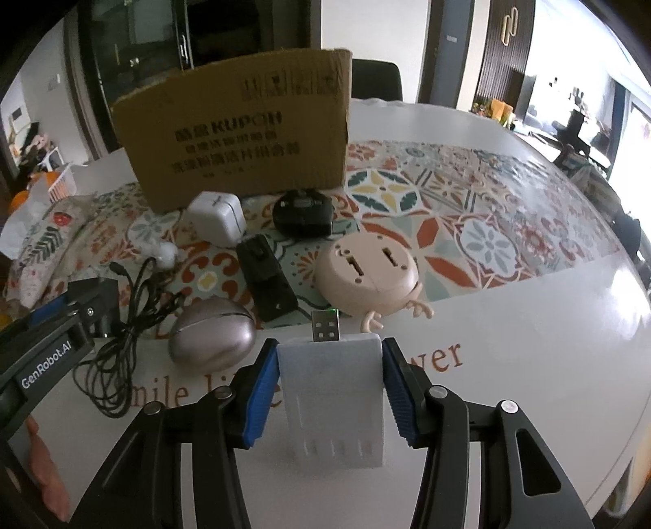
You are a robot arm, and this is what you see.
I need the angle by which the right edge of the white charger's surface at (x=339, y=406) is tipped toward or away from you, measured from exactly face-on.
Toward me by 3°.
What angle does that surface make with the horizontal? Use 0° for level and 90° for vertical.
25°.
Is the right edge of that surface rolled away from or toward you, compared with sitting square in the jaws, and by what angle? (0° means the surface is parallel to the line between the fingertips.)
Toward me by 5°.
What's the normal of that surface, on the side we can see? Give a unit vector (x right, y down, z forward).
(-0.10, -0.24, -0.97)
